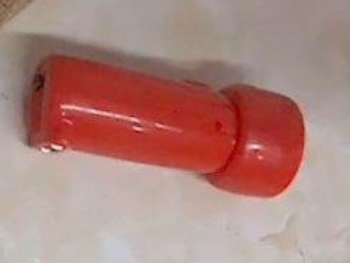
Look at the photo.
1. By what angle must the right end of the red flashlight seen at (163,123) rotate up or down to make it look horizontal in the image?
Turn it up by 14 degrees.
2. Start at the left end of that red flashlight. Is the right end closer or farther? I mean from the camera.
Farther.
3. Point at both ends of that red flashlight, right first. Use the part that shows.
(301,157) and (28,89)
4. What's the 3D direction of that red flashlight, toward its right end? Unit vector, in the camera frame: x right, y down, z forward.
[0.86, 0.20, 0.47]
